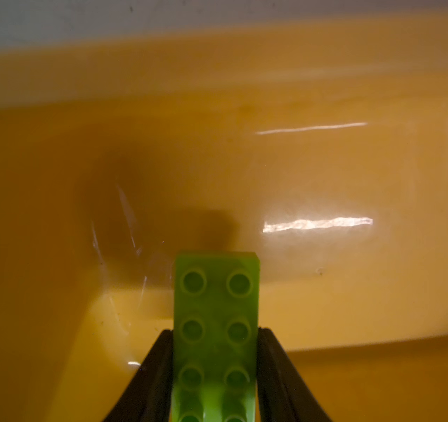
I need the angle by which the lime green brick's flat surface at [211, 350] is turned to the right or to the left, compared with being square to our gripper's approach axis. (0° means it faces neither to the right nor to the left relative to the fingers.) right by 1°
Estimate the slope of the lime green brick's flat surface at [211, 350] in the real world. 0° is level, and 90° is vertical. 26°
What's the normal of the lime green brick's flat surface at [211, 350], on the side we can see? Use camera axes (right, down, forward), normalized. [0.04, -0.04, -1.00]
